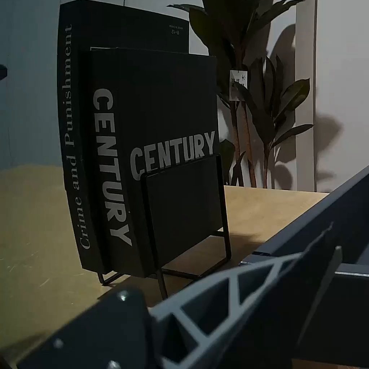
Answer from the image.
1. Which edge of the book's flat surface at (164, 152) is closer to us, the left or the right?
the left edge
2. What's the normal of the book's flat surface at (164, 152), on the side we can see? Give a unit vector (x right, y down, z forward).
x=0.79, y=0.08, z=-0.61
